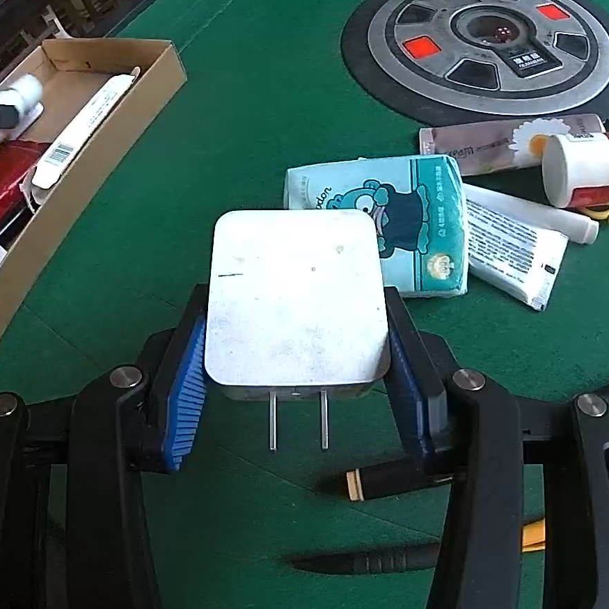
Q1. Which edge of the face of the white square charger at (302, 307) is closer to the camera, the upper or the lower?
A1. Lower

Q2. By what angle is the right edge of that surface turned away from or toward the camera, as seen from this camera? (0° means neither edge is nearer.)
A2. 3° away

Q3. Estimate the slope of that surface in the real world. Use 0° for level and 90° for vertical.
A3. 16°

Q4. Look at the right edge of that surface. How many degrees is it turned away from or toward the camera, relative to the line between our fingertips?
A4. 1° away

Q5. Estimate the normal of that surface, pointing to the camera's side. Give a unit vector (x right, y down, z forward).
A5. [0.05, -0.36, -0.93]

